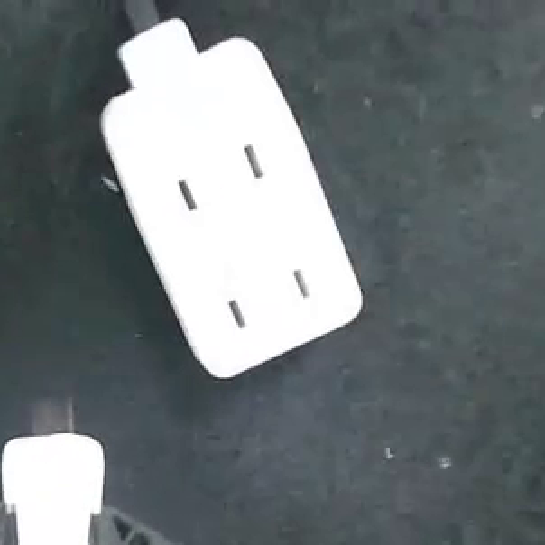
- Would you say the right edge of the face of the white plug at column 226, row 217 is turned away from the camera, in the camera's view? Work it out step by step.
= Normal (right, down, forward): x=0.20, y=0.07, z=-0.98
Result: Yep.
